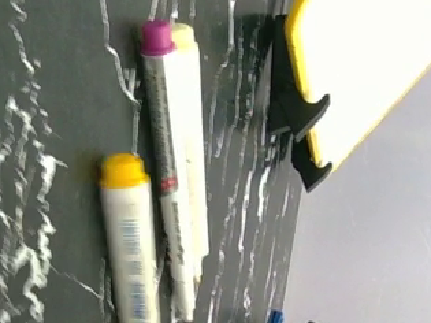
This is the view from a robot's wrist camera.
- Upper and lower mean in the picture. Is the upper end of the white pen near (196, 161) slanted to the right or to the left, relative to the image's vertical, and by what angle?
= 3 degrees left
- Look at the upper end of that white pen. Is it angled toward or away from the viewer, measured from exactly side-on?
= toward
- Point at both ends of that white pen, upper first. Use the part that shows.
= (188, 22) and (202, 283)
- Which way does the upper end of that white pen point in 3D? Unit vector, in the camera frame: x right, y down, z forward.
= (-0.03, -0.87, -0.50)
